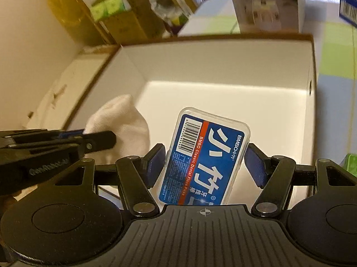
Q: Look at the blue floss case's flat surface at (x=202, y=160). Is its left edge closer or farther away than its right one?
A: farther away
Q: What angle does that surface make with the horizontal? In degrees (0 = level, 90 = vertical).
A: 31°
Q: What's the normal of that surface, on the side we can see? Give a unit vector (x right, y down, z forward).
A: (-0.40, 0.06, -0.91)
